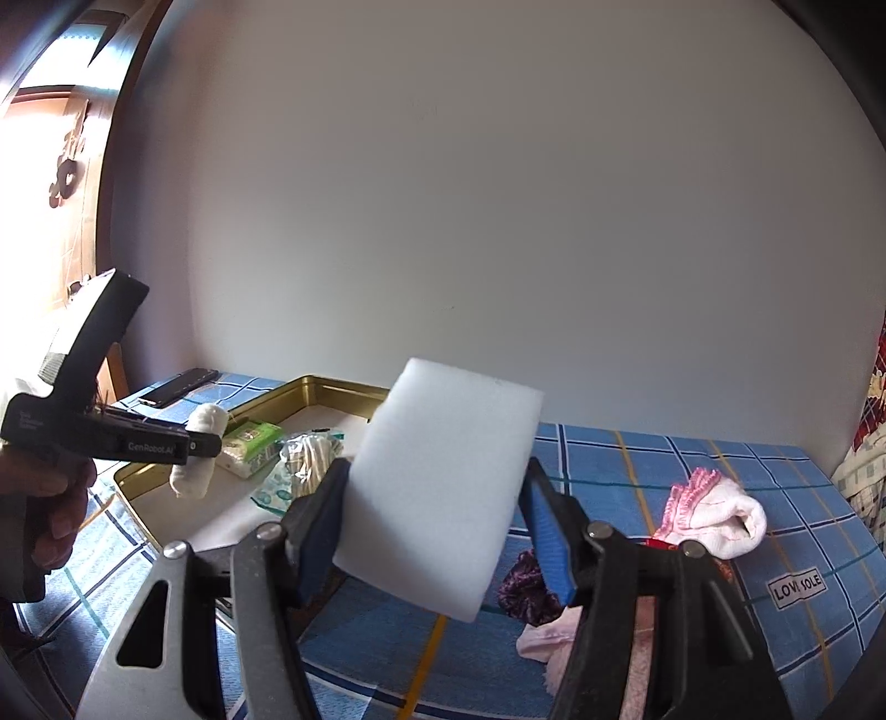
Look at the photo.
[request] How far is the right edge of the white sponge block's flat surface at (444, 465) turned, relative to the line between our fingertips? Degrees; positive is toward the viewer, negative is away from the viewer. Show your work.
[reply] Normal (right, down, forward): [-0.06, -0.65, -0.75]
Line between the fingertips: [1.00, 0.00, 0.03]
Result: 5
